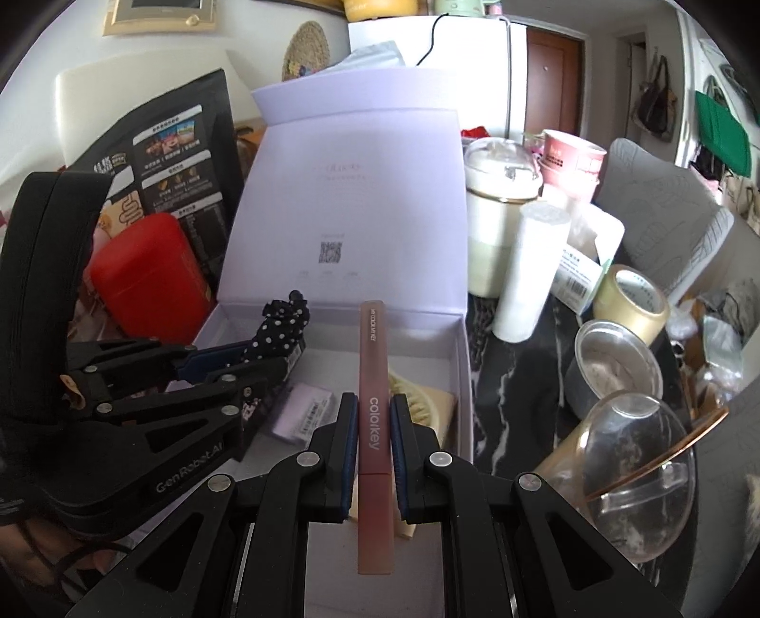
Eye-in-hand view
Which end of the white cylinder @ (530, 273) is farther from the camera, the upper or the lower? the lower end
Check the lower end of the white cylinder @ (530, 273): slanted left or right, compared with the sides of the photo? left
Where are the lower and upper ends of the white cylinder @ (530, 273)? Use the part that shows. (508, 342) and (547, 203)
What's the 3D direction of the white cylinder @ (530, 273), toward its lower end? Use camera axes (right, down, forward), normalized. [0.08, 0.73, 0.68]
